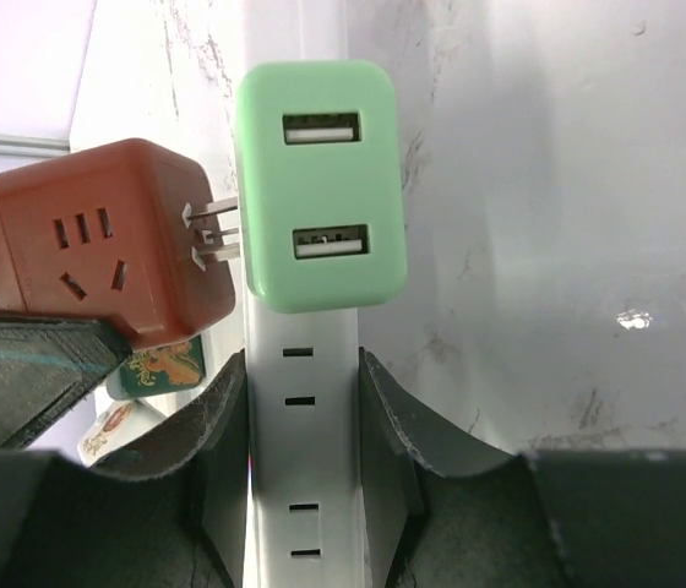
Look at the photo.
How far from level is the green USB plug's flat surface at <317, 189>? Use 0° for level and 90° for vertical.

61 degrees

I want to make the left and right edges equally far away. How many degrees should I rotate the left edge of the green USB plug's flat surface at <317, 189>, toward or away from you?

turn it away from me by 5 degrees

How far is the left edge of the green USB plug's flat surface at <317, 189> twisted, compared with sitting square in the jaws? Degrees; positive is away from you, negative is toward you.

-4

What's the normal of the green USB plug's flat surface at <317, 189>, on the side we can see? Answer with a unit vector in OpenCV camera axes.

x=0.14, y=0.04, z=-0.99

